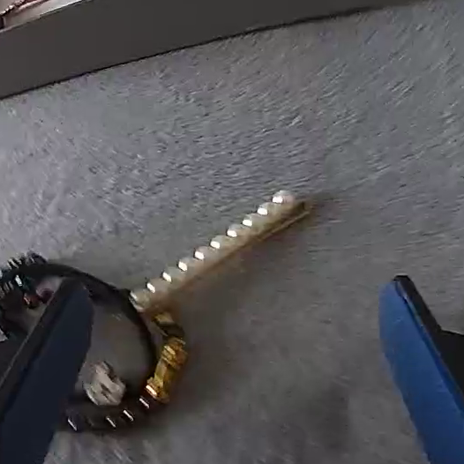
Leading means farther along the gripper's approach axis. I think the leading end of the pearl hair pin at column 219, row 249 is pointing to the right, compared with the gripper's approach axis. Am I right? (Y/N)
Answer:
Y
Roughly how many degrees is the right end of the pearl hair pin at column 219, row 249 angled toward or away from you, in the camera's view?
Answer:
1° away from me.
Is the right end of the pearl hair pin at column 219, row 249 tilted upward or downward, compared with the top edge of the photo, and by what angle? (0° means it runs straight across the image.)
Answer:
33° upward.
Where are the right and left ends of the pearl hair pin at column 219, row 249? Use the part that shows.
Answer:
column 303, row 194 and column 134, row 303
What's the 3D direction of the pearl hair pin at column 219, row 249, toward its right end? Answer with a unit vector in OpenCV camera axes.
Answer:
(0.84, -0.55, 0.05)
